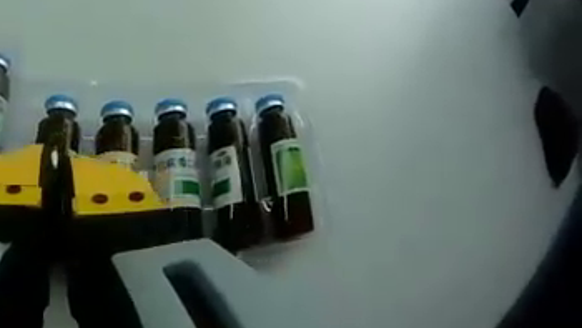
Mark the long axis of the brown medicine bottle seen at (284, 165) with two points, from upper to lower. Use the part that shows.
(267, 95) and (295, 236)
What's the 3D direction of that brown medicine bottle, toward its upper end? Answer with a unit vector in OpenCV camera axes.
(-0.26, -0.91, 0.33)
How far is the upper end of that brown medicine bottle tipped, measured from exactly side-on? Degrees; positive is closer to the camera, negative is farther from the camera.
-20
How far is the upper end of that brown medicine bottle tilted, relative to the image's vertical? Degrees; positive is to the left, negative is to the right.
11
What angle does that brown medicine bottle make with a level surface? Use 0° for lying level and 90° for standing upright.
2°
